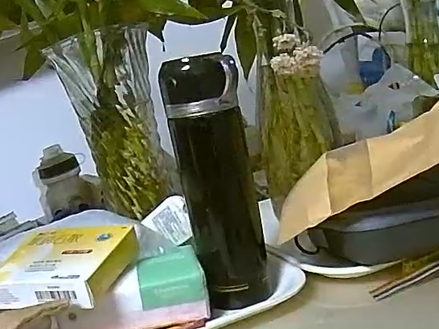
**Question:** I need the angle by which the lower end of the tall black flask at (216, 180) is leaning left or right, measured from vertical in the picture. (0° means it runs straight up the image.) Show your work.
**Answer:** Ends: lower (243, 307); upper (187, 56)
Result: right by 13 degrees

